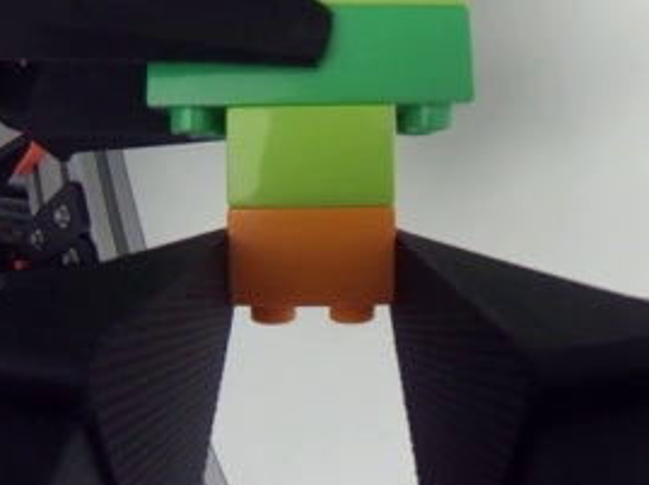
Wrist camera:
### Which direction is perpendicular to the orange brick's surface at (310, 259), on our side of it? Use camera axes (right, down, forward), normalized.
x=-0.03, y=0.26, z=-0.97

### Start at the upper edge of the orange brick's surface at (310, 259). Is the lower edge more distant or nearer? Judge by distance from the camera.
More distant.

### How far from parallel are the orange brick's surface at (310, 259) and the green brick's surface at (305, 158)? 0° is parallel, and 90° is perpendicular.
5°.

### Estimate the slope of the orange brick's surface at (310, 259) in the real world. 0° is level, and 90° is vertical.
34°.

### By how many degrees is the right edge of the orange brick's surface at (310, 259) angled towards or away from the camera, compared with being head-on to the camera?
Towards the camera by 4°.

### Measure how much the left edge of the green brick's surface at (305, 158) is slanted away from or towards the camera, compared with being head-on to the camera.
Away from the camera by 3°.

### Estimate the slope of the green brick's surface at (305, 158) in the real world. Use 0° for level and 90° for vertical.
34°.

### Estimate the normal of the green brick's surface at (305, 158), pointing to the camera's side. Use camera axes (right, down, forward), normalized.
x=-0.02, y=0.17, z=-0.98

